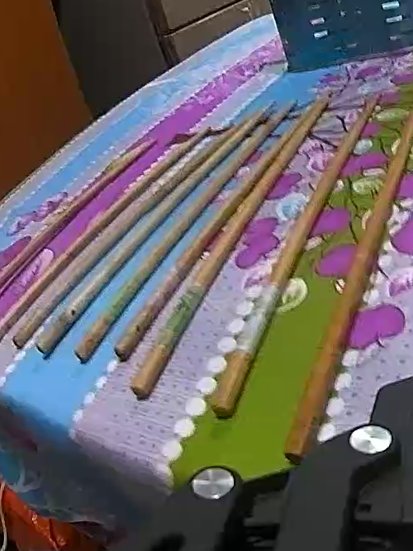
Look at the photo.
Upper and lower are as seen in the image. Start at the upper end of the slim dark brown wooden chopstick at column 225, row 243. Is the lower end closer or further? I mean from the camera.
closer
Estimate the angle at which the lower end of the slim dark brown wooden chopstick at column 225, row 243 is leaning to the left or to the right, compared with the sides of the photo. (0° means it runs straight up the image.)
32 deg left
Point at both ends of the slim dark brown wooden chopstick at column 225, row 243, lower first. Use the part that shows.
column 138, row 396 and column 326, row 97
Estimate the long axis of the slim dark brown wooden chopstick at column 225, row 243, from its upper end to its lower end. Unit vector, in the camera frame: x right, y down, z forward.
[-0.43, 0.67, -0.61]
